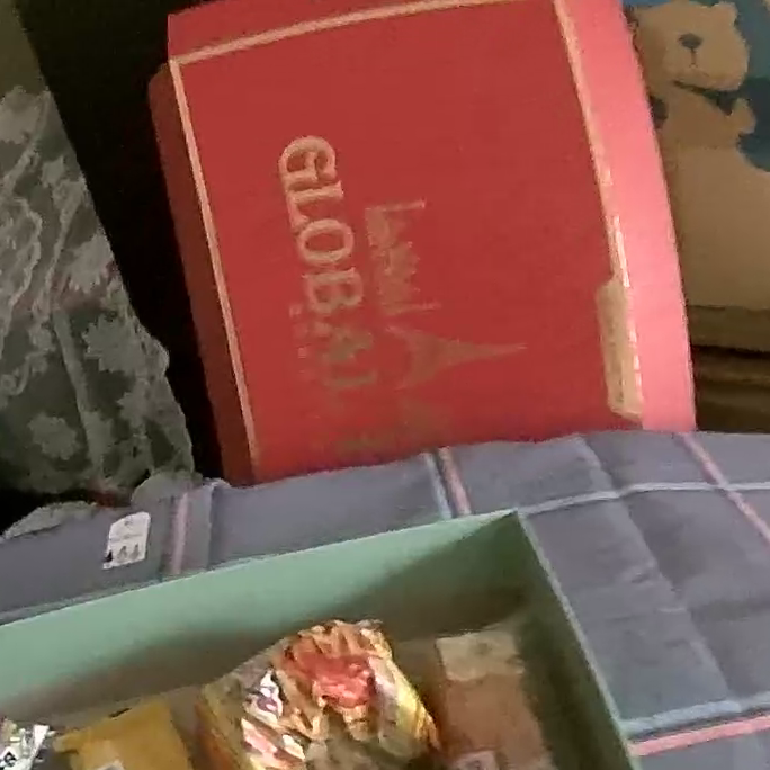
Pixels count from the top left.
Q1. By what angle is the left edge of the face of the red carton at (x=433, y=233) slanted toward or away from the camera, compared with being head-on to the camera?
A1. 7 degrees away

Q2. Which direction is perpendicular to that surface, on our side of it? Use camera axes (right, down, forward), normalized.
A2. x=-0.17, y=0.11, z=-0.98

